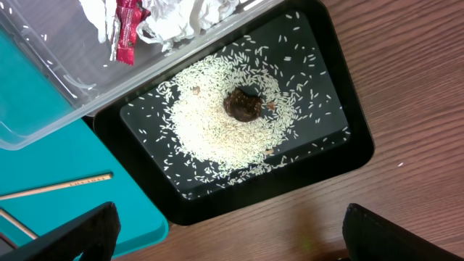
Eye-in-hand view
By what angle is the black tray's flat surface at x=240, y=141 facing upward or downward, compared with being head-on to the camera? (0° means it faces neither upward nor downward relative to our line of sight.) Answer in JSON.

{"direction": "down", "degrees": 29}

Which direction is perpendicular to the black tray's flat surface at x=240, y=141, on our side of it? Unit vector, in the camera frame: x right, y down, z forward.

[-0.09, 0.45, -0.89]

